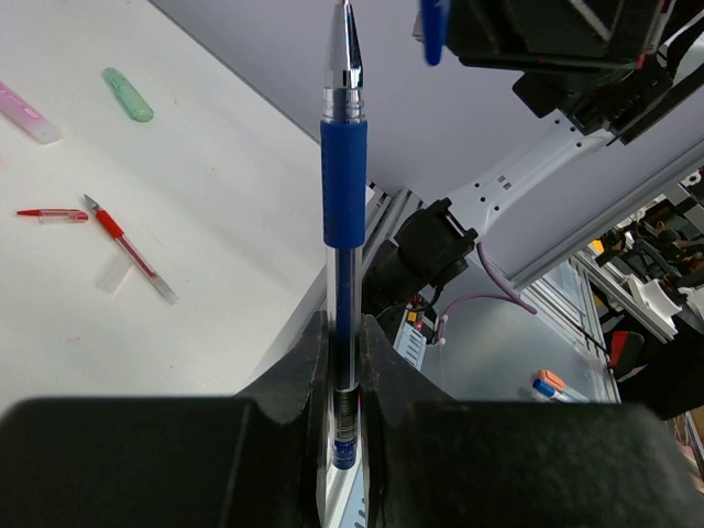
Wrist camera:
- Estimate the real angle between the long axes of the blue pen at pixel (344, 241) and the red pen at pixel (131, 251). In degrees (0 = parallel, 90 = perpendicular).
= 50 degrees.
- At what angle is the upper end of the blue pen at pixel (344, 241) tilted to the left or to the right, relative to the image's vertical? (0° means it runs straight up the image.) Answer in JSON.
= {"direction": "none", "degrees": 0}
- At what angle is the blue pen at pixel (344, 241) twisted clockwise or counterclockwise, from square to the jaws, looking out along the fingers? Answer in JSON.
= {"direction": "none", "degrees": 0}
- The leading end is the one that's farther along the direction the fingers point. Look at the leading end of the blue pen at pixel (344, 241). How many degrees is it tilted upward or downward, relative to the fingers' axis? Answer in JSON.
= {"direction": "up", "degrees": 69}
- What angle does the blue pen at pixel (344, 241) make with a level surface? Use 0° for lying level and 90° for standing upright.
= 53 degrees.
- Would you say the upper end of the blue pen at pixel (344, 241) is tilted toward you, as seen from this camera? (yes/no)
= Yes.
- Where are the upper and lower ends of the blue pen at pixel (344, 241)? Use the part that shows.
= (345, 0) and (345, 469)
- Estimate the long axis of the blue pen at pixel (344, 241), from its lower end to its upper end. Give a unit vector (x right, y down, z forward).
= x=0.01, y=-0.88, z=-0.47
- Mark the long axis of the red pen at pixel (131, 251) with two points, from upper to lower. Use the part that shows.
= (84, 195) and (175, 302)
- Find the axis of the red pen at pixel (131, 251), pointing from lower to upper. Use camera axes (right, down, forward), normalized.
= x=-0.66, y=-0.75, z=0.04
